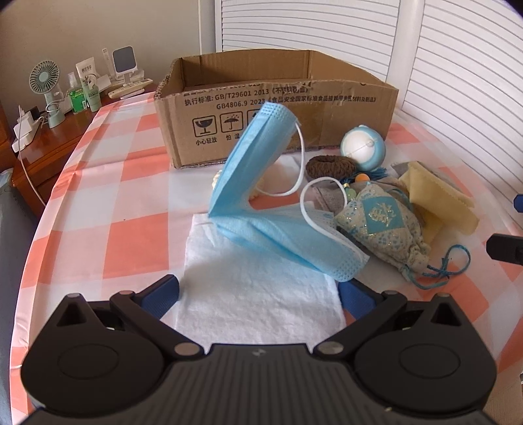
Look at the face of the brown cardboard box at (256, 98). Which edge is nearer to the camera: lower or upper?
The upper edge.
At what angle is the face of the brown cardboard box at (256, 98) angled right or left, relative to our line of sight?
Right by 15 deg.
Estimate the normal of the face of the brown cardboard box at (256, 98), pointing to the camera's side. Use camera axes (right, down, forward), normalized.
[0.25, 0.72, -0.65]
